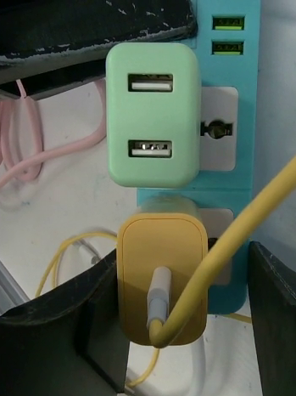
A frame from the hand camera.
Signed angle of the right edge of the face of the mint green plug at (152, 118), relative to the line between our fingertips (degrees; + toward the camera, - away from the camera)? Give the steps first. Normal (right, down, forward): x=-0.11, y=0.12, z=-0.99
Line between the fingertips: x=0.99, y=0.00, z=-0.14
Result: -2
